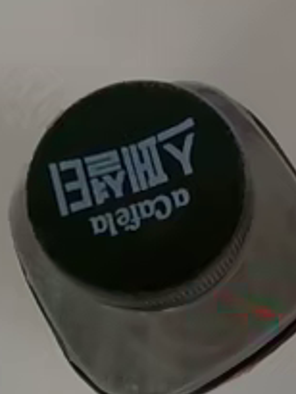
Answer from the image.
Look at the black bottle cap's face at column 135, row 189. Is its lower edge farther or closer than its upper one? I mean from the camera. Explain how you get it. Normal (right, down, forward): [-0.14, -0.23, -0.96]
Result: Closer.
